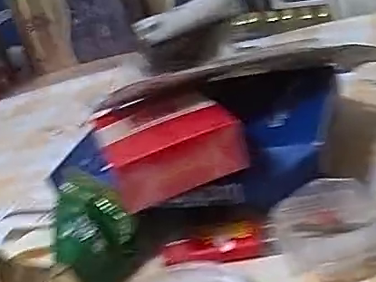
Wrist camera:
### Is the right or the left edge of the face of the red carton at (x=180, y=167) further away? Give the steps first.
Normal (right, down, forward): [0.22, 0.23, -0.95]
Result: right

